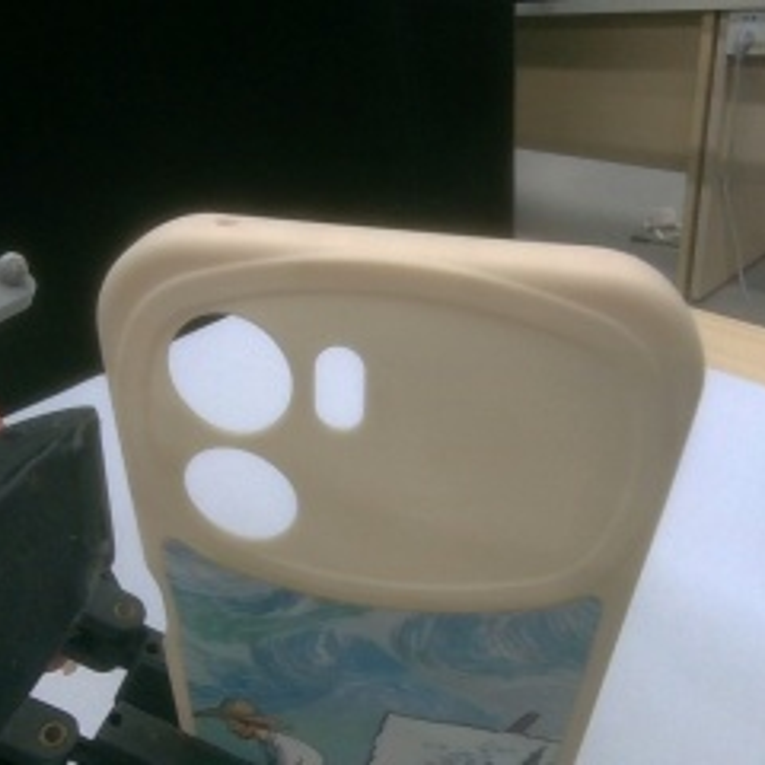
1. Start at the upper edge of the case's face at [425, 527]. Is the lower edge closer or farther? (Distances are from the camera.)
farther
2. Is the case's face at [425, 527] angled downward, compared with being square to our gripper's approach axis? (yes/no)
yes
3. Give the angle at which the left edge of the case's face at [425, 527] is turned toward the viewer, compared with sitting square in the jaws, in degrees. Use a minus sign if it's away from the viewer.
-10
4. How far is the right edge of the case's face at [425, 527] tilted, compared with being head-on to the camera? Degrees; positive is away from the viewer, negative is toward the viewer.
-9
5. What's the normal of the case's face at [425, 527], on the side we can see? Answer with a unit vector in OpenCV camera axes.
x=-0.17, y=0.48, z=-0.86
